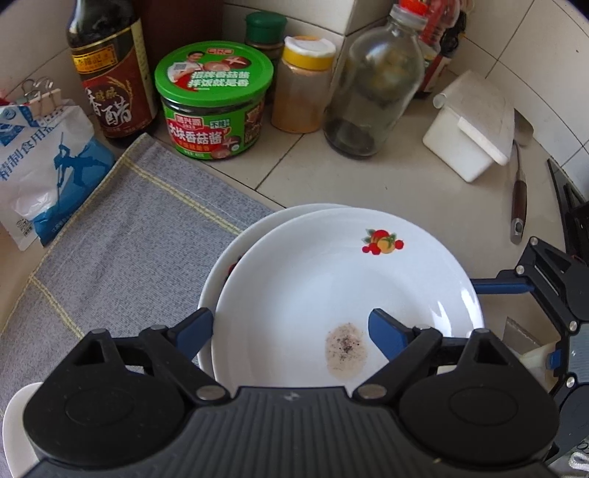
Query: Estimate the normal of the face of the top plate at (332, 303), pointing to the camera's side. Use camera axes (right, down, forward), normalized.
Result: x=0.15, y=-0.20, z=-0.97
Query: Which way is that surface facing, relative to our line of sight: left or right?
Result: right
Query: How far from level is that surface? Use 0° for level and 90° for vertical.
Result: 14°
